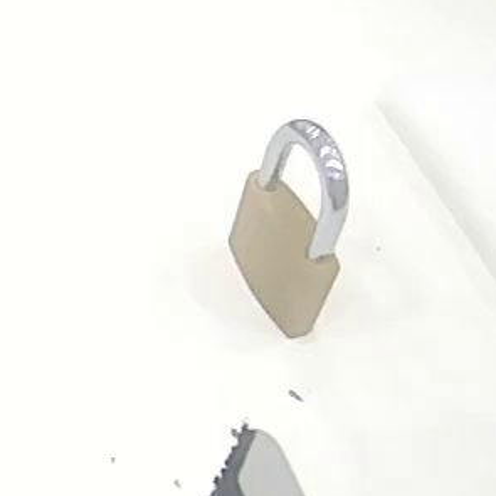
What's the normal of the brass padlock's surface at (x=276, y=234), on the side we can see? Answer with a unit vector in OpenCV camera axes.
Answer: (-0.84, 0.19, -0.51)
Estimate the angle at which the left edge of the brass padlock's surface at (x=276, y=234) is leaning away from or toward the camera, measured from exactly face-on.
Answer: Away by 57°.
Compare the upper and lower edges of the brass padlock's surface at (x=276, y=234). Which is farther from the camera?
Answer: Lower.
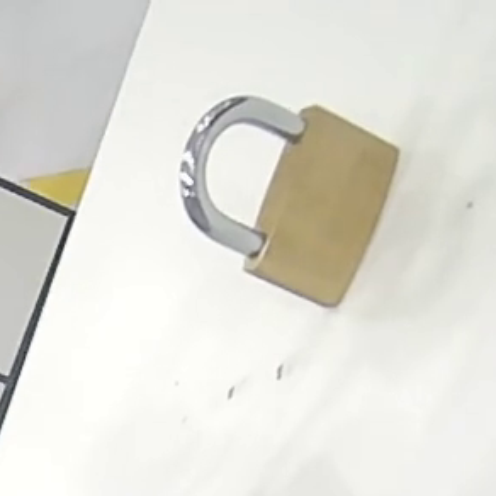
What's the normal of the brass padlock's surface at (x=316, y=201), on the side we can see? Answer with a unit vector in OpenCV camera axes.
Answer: (0.28, -0.21, -0.94)
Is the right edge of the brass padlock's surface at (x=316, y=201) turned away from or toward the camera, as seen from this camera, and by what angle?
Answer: Away by 20°.
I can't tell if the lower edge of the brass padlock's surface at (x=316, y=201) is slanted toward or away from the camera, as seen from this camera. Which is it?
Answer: Toward.
